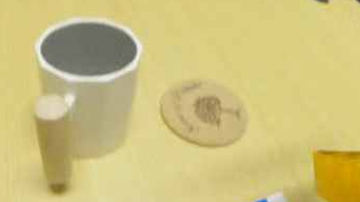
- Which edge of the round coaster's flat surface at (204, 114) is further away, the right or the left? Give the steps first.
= Normal (right, down, forward): [0.22, -0.64, -0.74]
Result: right
